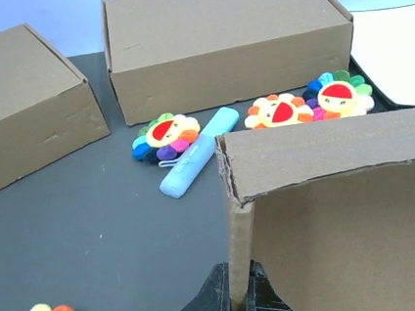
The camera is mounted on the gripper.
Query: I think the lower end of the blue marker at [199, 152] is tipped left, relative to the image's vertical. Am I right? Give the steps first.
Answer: Ends: lower [167, 195]; upper [232, 107]
Result: yes
